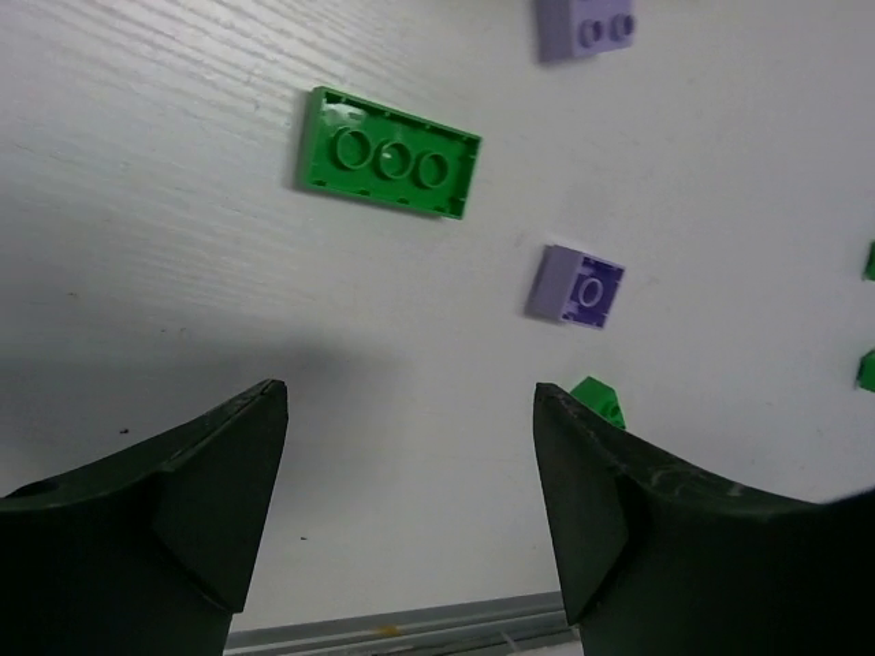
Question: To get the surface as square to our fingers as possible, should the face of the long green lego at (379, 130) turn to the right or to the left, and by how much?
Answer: Turn it 34 degrees to the left.

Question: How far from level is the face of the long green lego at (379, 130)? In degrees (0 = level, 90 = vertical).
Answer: 2 degrees.

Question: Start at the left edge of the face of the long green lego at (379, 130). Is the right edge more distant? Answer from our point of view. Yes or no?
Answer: Yes.

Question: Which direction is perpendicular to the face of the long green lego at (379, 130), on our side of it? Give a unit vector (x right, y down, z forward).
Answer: x=0.51, y=0.34, z=-0.79

